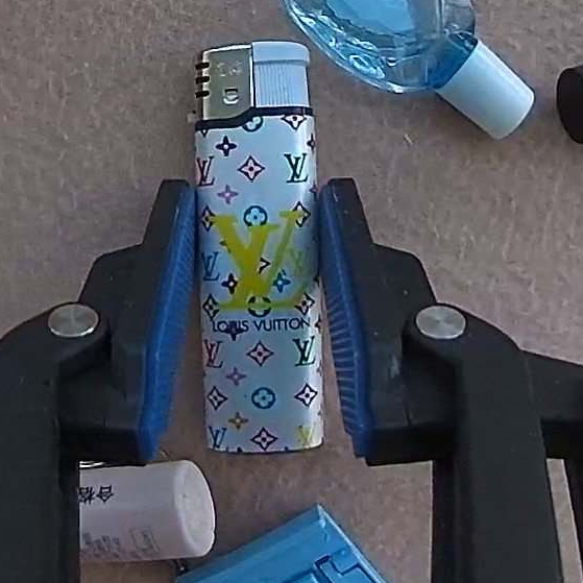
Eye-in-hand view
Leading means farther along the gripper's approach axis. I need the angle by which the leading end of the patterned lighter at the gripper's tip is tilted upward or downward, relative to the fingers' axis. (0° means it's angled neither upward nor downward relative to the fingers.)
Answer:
63° up
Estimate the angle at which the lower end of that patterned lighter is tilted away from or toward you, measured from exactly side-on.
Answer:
8° away
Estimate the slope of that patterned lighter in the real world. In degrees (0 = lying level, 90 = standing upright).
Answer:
4°
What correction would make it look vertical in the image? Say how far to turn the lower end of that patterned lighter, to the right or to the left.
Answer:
turn it 1° left
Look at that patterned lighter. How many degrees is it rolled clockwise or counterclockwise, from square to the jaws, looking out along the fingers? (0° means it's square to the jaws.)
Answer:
2° CCW
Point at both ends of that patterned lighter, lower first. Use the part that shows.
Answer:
(265, 452) and (254, 42)
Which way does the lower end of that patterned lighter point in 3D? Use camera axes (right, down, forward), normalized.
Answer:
x=0.03, y=0.98, z=0.19
